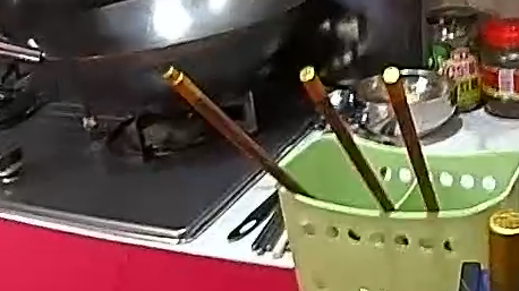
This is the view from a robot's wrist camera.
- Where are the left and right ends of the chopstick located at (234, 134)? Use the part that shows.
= (165, 69) and (306, 198)
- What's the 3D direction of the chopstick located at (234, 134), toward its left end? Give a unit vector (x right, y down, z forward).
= x=-0.62, y=-0.55, z=-0.56
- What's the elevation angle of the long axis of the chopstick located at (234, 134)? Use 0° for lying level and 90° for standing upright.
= 54 degrees.
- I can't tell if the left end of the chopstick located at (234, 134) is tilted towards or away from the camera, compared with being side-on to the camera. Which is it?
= Towards the camera.
